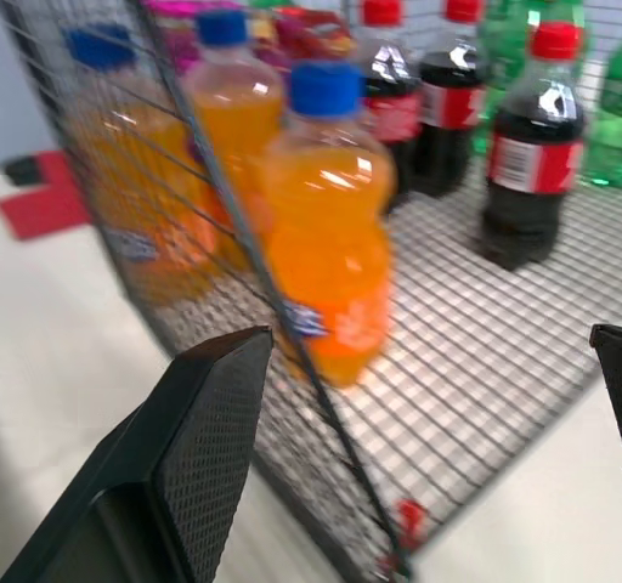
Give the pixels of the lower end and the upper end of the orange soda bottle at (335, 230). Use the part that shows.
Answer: (353, 385) and (316, 61)
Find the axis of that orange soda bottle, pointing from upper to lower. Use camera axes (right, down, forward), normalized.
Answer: x=0.13, y=0.85, z=0.51
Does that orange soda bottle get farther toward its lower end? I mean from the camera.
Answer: yes
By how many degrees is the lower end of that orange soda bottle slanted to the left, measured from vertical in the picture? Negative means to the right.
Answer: -6
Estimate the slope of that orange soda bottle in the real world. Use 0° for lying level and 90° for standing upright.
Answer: 81°
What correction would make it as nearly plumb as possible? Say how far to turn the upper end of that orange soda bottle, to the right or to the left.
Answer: turn it right by 3°
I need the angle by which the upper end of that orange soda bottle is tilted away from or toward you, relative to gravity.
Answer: away by 9°
